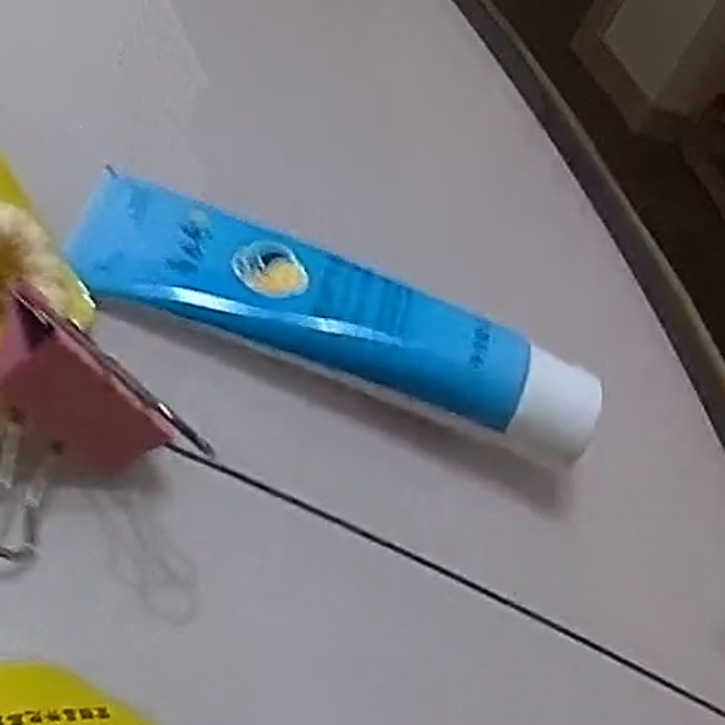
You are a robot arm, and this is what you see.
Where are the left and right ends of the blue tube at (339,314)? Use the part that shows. (77,218) and (594,426)
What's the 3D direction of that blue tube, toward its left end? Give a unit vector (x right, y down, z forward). [-0.93, -0.36, 0.01]
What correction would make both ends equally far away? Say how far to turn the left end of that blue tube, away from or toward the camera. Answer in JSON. {"turn": "toward", "degrees": 3}
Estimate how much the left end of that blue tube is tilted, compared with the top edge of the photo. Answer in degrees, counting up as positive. 22
